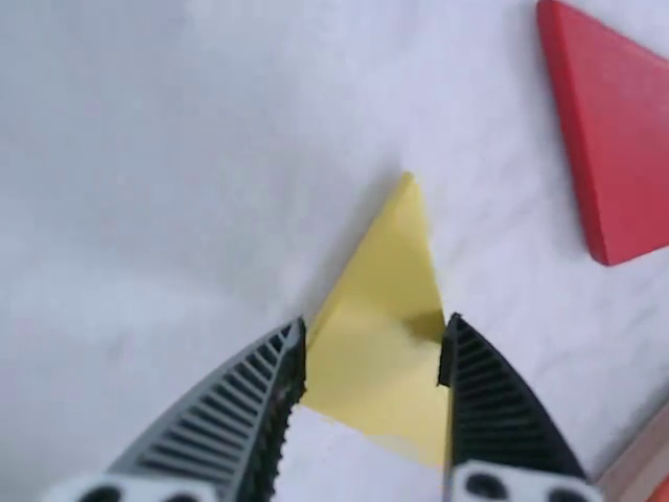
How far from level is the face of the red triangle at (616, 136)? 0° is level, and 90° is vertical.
2°
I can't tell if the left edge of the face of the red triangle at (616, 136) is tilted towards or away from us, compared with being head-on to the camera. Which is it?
towards
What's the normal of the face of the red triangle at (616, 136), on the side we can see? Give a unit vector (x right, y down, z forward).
[0.08, 0.24, -0.97]
